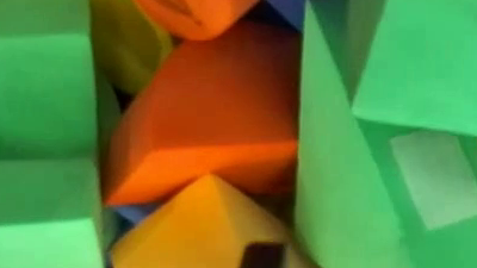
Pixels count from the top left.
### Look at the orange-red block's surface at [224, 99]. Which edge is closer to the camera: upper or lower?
The lower edge.

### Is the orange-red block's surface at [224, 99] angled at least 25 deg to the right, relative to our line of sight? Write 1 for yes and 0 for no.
0

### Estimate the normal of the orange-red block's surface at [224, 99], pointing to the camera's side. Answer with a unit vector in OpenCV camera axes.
(0.25, -0.44, -0.86)

